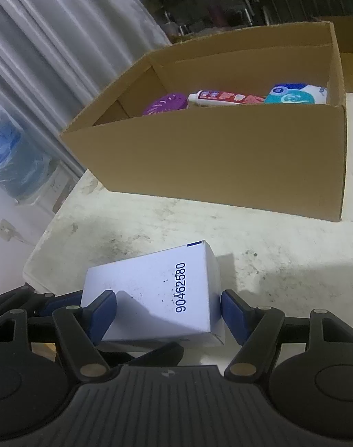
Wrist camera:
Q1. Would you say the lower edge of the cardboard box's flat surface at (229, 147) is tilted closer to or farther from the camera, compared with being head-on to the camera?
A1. Farther.

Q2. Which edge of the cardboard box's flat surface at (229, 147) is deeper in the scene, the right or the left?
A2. Left.

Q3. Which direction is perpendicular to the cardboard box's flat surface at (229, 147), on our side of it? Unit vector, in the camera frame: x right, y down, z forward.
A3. (-0.41, 0.82, -0.40)

